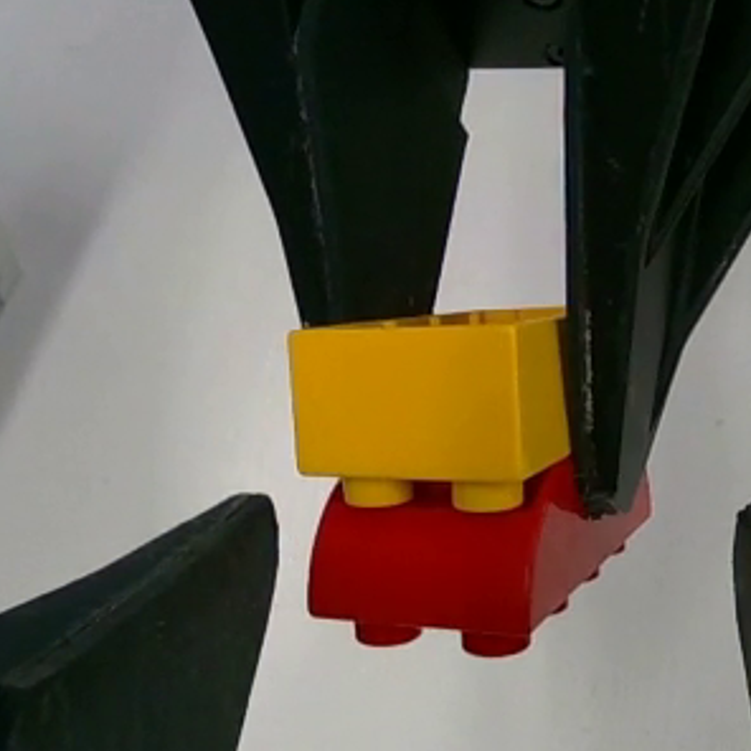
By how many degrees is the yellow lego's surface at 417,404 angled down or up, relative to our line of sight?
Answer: 7 deg down
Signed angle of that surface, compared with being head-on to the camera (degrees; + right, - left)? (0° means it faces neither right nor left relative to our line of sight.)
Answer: -25
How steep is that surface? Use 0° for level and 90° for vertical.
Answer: 45 deg
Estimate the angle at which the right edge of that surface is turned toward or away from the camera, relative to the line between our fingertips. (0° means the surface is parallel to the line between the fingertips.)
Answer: 18 deg toward
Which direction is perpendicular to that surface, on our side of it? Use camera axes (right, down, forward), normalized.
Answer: [-0.45, 0.09, -0.89]
